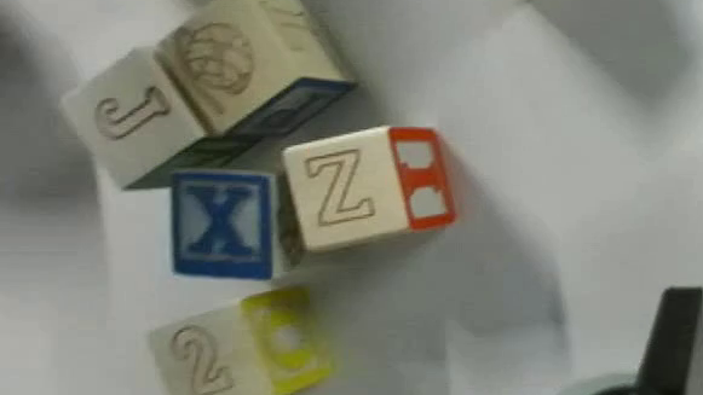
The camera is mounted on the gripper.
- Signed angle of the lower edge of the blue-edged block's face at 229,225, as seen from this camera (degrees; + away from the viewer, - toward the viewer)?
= 7
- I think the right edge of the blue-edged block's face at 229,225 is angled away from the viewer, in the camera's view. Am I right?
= no
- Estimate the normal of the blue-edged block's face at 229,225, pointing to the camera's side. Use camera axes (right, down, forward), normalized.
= [-0.48, 0.07, -0.87]
